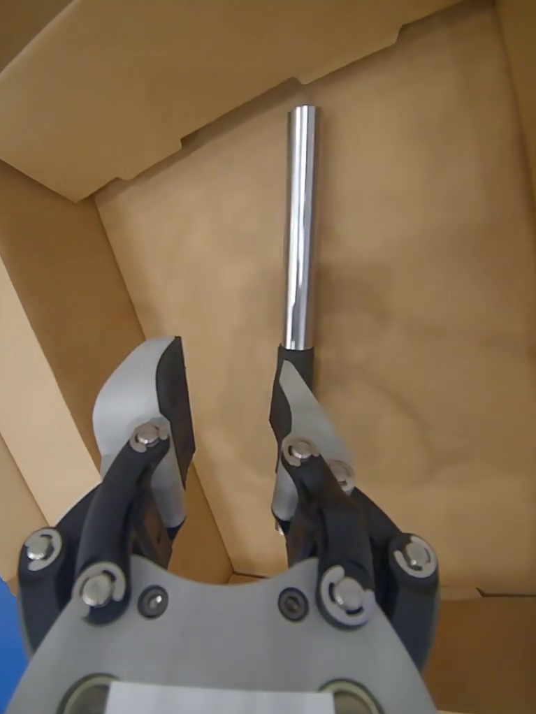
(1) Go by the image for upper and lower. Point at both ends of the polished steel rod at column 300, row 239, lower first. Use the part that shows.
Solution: column 297, row 350 and column 302, row 105
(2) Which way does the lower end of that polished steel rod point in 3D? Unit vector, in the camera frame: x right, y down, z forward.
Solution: (0.00, 0.96, 0.29)
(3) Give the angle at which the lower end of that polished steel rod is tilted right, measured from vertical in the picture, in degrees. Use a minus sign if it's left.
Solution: -1
